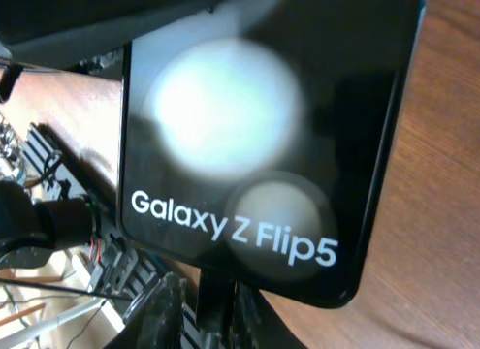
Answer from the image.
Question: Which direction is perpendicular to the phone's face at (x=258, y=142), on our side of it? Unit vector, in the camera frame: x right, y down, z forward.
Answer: (-0.31, 0.15, -0.94)

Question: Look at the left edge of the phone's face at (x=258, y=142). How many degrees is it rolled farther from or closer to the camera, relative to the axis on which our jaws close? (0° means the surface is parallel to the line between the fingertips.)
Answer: Farther from the camera by 23°

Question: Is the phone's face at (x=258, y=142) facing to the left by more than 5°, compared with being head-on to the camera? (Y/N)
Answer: Y

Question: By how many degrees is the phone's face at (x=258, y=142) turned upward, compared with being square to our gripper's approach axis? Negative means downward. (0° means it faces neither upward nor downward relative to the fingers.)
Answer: 15

